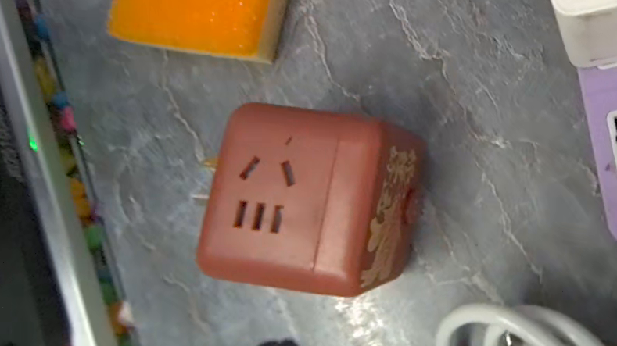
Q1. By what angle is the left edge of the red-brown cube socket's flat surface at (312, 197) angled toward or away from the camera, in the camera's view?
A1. Away by 26 degrees

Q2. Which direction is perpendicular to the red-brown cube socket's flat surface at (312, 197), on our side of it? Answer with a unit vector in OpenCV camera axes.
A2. (-0.44, -0.05, -0.89)

